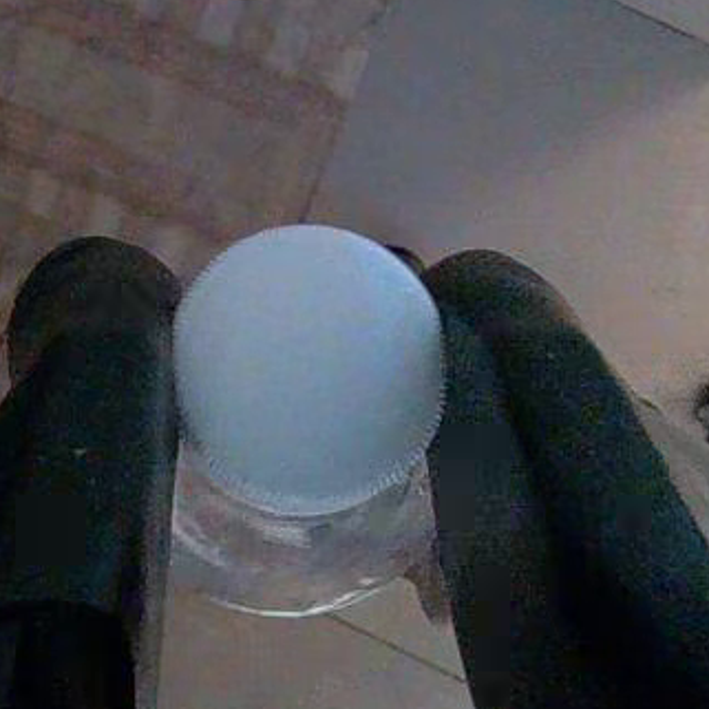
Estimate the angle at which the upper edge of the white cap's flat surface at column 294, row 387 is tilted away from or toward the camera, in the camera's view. 4 deg toward.
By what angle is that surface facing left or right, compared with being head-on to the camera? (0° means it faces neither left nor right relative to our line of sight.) 1 deg right.
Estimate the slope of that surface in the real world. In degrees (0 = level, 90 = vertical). 9 deg.
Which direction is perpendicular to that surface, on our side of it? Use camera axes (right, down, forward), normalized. x=0.09, y=0.04, z=-1.00
